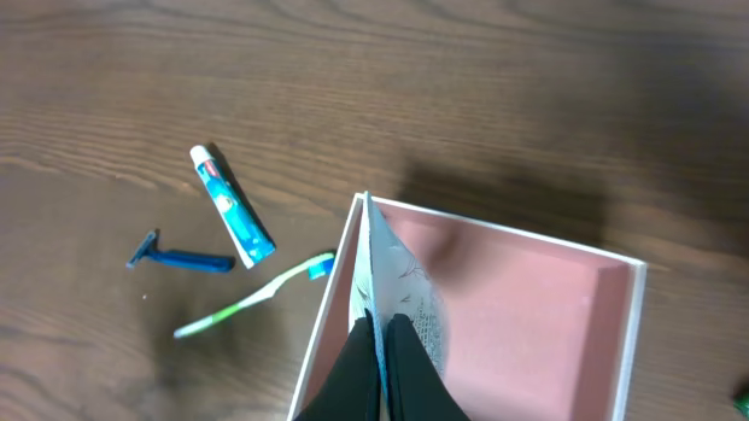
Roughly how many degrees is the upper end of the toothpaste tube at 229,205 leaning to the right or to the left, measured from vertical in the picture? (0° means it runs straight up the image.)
to the left by 31 degrees

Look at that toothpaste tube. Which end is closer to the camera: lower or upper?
the lower end

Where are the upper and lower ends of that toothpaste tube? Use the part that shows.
194,146 and 262,260

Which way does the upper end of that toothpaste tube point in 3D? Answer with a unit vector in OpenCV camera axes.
(-0.56, -0.80, 0.22)

